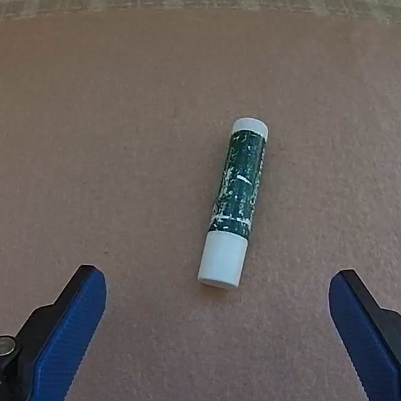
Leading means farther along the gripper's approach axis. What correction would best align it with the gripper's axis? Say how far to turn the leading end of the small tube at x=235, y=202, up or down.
Turn it down by 48 degrees.
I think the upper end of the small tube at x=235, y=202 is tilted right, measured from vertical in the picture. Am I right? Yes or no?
Yes.
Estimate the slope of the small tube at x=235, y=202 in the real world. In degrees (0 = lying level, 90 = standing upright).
0 degrees.
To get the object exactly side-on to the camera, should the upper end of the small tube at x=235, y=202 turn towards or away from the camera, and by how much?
Turn it towards the camera by 24 degrees.
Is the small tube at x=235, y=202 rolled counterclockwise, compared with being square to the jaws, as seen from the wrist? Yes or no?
No.
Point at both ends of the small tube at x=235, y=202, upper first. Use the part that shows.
x=252, y=117 and x=217, y=287
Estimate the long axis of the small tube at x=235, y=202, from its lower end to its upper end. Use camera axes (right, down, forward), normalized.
x=0.22, y=-0.90, z=0.37
